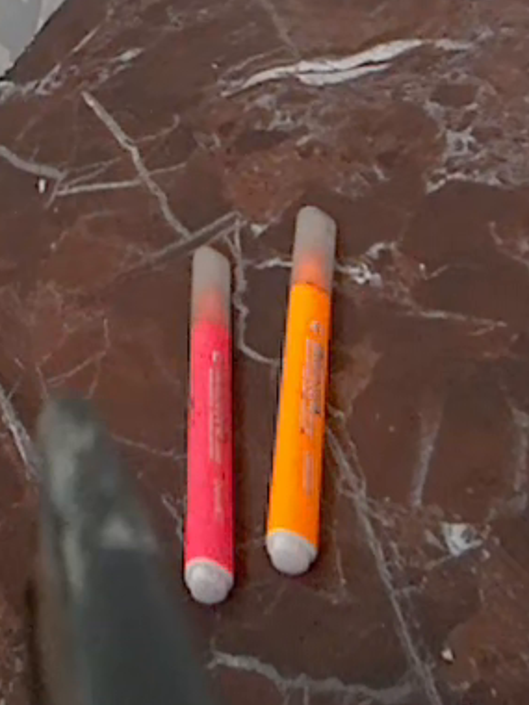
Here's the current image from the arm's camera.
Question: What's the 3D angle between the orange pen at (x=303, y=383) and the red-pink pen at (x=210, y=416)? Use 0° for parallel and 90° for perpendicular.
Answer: 8 deg.

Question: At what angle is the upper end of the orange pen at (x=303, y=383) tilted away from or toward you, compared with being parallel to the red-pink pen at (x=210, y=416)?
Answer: 4 deg toward.

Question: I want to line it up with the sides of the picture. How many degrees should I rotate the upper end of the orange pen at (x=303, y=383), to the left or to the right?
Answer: Turn it 5 deg left.

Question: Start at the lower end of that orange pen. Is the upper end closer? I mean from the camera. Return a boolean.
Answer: False

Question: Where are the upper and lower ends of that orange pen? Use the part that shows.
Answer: (x=317, y=208) and (x=288, y=574)

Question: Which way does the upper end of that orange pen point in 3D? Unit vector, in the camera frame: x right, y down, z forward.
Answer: (0.14, -0.77, 0.63)

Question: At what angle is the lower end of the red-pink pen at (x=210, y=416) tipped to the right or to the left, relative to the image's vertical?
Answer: 0 deg.

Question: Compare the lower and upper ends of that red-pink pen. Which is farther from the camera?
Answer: Upper.

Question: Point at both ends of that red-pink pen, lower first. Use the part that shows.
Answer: (x=209, y=603) and (x=211, y=247)

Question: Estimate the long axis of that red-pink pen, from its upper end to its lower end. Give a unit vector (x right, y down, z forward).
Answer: (-0.01, 0.73, -0.69)

